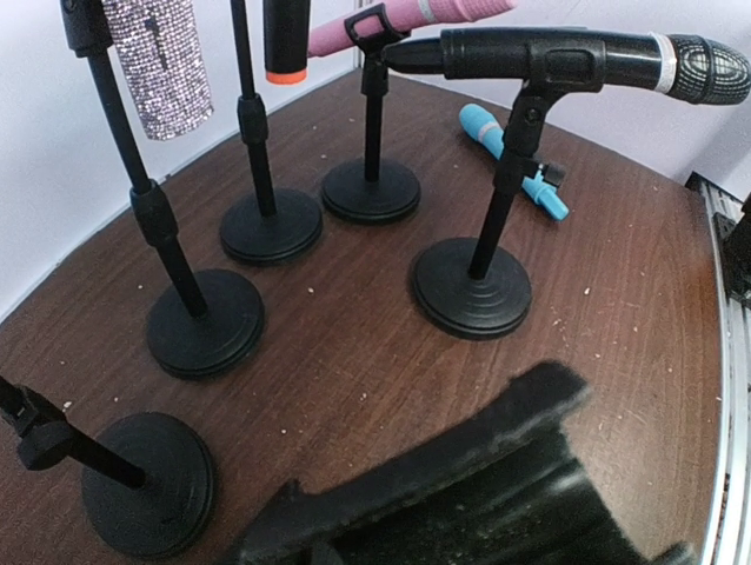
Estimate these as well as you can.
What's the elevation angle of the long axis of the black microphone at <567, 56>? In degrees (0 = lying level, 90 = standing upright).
12 degrees
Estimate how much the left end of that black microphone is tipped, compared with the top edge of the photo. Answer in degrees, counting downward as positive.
-4
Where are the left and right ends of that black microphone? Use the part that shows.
<385, 59> and <750, 87>
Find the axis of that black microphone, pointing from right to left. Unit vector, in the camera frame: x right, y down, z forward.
(-0.95, -0.05, 0.29)
